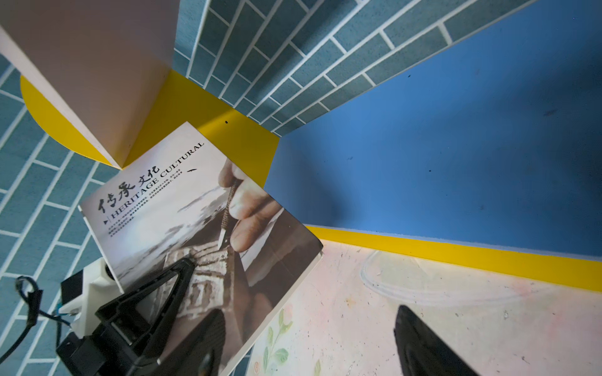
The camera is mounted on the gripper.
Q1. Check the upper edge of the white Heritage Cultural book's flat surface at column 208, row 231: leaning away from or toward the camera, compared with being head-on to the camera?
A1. Away from the camera.

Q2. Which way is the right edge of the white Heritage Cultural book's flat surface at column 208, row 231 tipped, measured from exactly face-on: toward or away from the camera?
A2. Toward the camera.

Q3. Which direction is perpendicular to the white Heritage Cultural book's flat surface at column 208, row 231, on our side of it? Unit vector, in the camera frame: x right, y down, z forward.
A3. x=-0.13, y=-0.48, z=-0.87

